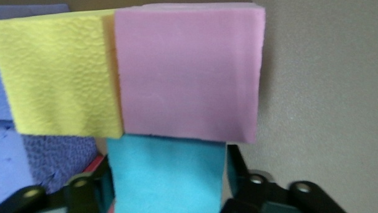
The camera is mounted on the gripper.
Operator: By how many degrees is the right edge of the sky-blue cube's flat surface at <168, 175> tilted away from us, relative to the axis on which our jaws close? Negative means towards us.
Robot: -10
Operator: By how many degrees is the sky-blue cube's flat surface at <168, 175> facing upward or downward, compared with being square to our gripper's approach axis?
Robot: 10° down.
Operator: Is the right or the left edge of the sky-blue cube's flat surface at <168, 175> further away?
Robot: Left.
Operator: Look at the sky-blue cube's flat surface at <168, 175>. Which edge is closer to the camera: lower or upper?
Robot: Upper.
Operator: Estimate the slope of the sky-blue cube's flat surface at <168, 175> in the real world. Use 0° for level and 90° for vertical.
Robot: 1°.
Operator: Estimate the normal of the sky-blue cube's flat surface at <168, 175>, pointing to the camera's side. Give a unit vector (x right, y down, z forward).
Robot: [-0.17, 0.44, -0.88]
